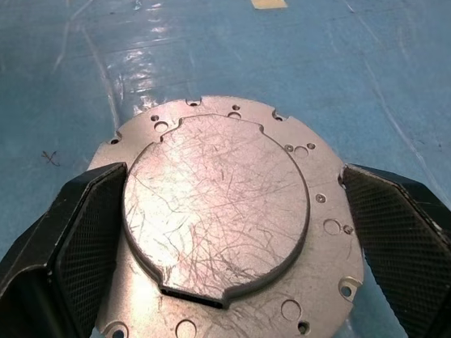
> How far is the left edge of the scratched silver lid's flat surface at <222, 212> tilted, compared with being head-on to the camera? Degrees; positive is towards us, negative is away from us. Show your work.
Normal (right, down, forward): [0.04, -0.59, -0.81]
Result: 2
